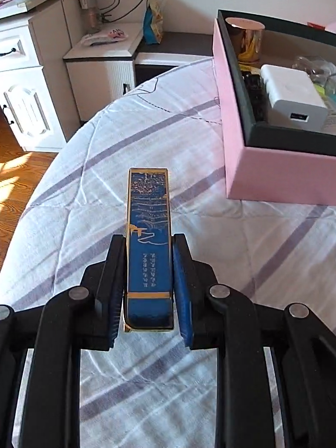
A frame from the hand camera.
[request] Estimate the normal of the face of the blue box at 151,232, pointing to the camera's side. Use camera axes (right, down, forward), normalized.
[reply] [0.08, -0.51, -0.86]
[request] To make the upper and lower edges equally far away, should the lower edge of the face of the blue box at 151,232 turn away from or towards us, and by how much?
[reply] Turn it 29 degrees away from us.
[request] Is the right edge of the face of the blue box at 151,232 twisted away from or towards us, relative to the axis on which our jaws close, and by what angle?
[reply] 0 degrees.
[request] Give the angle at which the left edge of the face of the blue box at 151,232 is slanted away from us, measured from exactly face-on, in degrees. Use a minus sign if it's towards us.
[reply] -2
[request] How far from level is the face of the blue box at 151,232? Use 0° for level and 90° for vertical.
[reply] 3 degrees.
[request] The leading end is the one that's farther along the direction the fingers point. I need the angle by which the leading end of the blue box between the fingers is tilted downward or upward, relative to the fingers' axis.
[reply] 35 degrees up.
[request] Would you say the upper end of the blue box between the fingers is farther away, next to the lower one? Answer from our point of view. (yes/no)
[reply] Yes.
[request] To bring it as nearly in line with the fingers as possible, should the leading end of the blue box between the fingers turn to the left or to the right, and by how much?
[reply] Turn it 1 degree left.
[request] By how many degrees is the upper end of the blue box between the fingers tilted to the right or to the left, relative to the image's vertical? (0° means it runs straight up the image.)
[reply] 0 degrees.
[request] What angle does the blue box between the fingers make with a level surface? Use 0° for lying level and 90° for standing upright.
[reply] 0 degrees.
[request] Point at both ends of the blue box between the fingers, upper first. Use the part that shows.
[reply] 149,168 and 149,330
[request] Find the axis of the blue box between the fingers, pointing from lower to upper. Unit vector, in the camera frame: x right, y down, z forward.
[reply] [-0.04, -0.87, 0.49]
